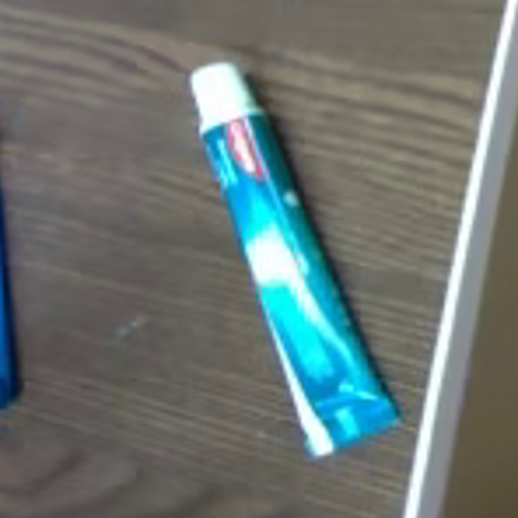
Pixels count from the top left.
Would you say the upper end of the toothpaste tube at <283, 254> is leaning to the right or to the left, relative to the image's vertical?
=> Left.
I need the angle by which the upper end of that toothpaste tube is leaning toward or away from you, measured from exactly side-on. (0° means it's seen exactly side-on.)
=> 8° away.
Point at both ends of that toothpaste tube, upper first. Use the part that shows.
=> <211, 64> and <355, 440>
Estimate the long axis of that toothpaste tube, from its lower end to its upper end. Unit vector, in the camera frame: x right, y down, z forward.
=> [-0.34, -0.93, 0.14]
